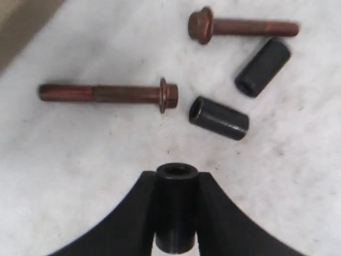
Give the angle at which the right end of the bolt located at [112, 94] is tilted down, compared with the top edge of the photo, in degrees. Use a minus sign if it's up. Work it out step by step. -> Ends: right [178, 97]; left [38, 91]
Result: 2
